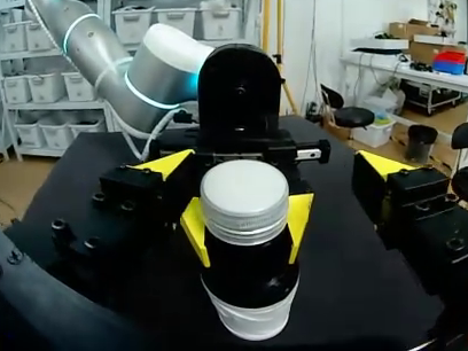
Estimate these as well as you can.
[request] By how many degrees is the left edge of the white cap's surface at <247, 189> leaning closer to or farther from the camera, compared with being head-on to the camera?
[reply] farther by 6°
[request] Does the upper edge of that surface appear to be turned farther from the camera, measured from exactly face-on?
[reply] yes
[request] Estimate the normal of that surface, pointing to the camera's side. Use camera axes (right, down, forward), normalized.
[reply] (-0.10, -0.70, -0.70)
